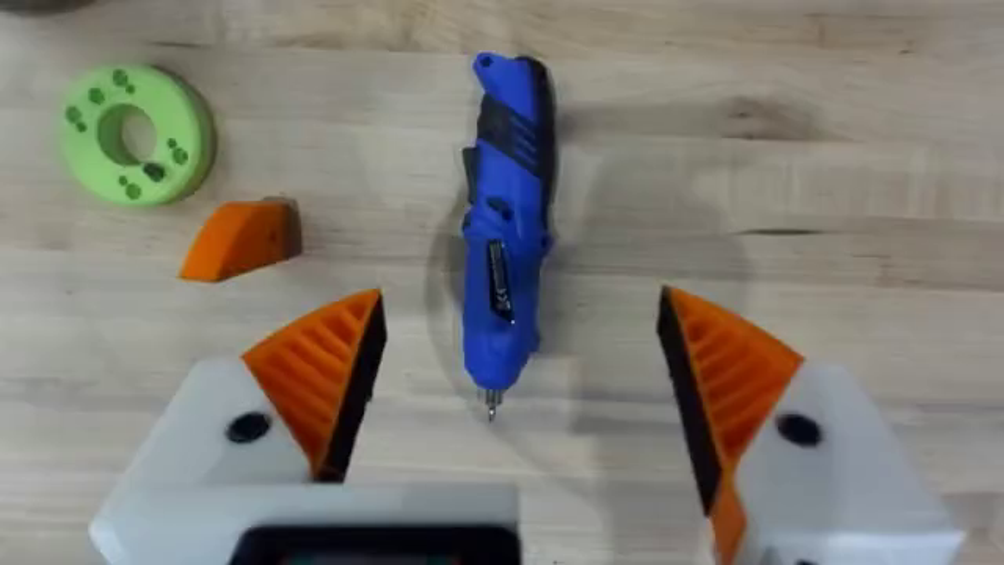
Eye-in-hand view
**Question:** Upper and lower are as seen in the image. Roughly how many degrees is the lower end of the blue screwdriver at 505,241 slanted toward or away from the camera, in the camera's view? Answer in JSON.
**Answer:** {"direction": "away", "degrees": 3}

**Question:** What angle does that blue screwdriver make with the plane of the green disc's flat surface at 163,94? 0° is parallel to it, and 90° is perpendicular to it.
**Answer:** 4°

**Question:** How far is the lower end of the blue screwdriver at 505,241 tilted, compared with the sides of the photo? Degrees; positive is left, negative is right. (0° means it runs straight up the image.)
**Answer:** 5

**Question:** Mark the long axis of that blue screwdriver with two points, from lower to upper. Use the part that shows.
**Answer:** 489,419 and 522,56

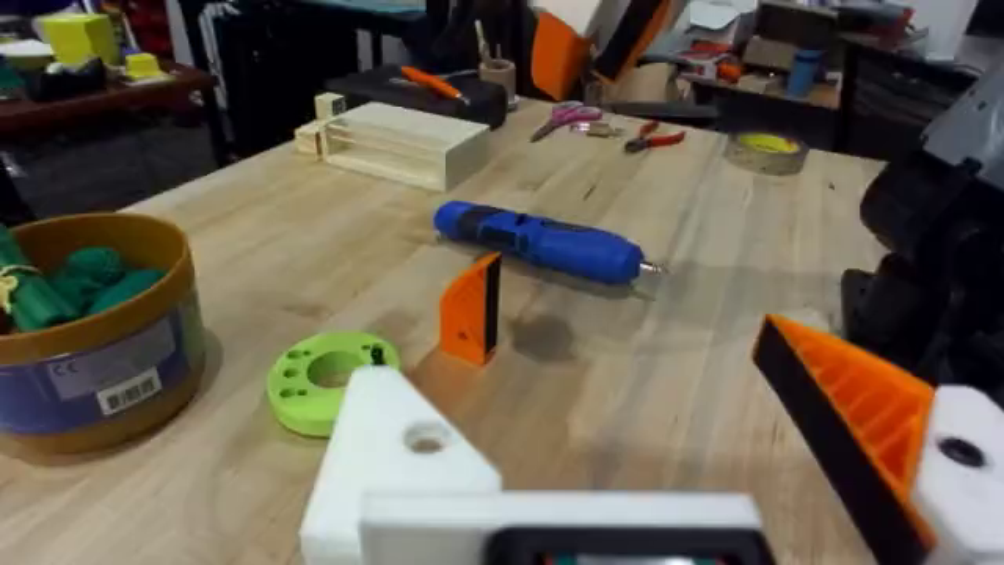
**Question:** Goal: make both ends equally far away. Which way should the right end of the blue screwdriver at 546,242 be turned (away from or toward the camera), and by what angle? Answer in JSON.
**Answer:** {"turn": "away", "degrees": 21}

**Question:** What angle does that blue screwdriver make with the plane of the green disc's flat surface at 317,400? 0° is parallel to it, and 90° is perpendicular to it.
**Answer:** 2°

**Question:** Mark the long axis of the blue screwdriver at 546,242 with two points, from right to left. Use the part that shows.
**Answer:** 660,273 and 435,212

